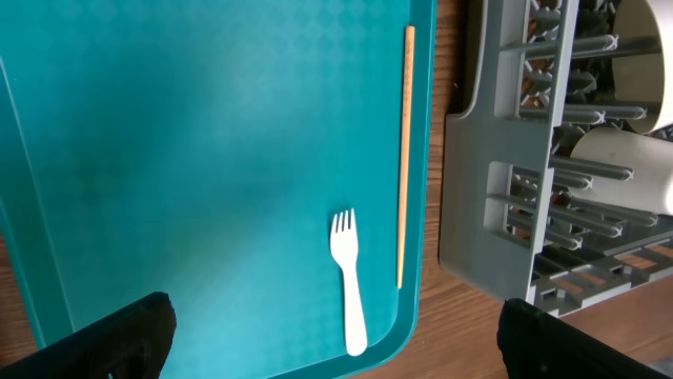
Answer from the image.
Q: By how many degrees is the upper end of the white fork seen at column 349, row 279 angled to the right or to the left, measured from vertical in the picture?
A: to the left by 8 degrees
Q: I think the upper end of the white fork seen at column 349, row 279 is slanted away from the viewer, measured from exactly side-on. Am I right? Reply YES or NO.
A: NO
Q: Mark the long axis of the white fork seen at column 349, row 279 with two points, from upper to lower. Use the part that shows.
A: column 340, row 210 and column 359, row 355
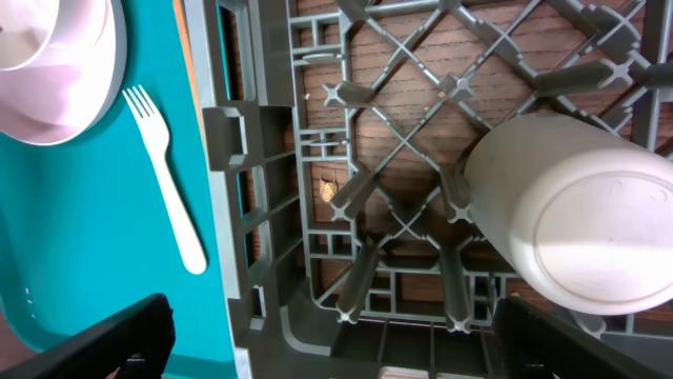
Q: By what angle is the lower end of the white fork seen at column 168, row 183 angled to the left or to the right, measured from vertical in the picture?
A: to the right by 18 degrees
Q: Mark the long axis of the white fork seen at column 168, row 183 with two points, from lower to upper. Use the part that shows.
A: column 197, row 274 and column 137, row 86
